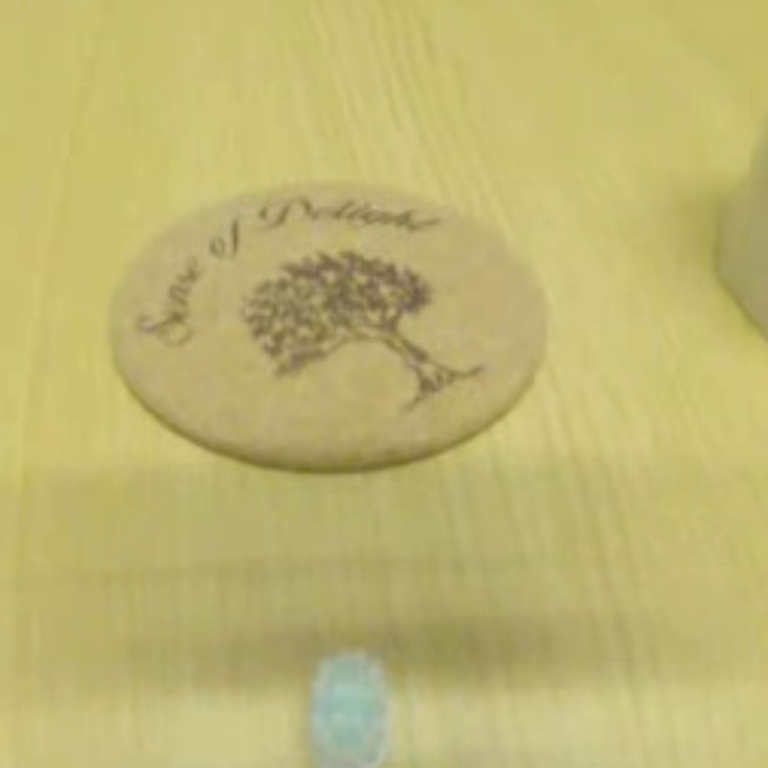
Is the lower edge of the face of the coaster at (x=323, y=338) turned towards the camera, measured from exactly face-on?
yes
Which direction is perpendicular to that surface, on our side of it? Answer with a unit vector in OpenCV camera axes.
x=0.05, y=-0.61, z=-0.79
